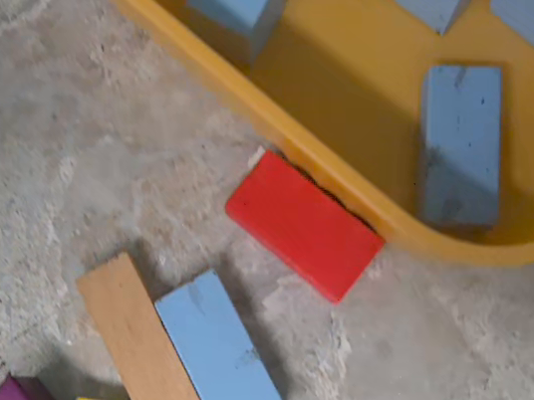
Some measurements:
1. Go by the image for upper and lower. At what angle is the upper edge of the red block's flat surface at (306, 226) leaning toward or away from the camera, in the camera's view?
Away by 12°.
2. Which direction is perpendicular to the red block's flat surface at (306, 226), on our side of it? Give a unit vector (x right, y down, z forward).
(0.00, -0.24, -0.97)
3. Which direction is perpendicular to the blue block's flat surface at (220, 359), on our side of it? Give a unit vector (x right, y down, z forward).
(0.03, -0.26, -0.96)
